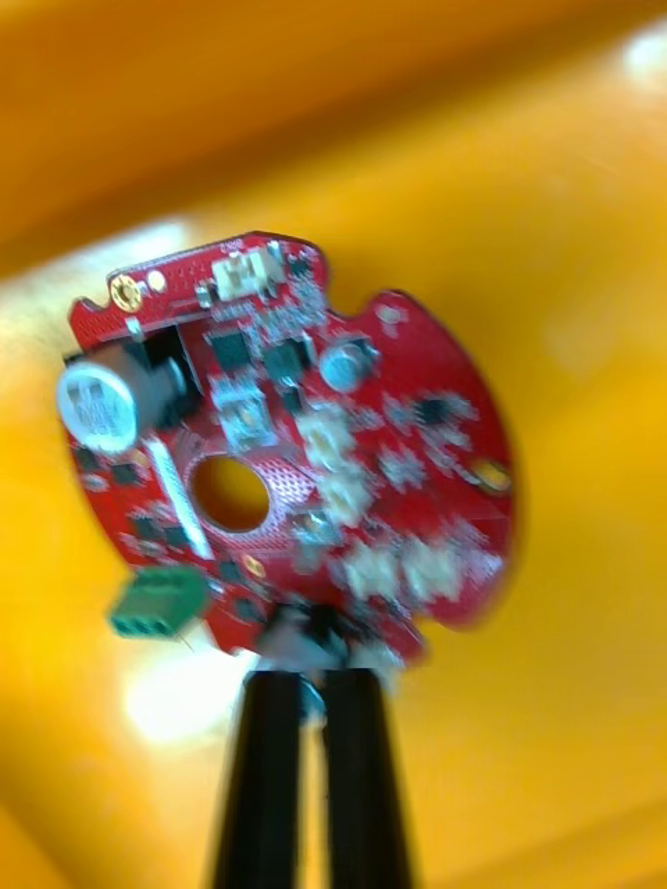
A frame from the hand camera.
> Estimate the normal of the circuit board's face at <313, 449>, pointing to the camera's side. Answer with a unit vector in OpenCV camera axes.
(-0.14, 0.35, -0.92)
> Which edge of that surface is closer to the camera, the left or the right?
The right edge.
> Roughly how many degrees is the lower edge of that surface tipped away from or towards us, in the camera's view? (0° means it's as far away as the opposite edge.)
22° away from us.
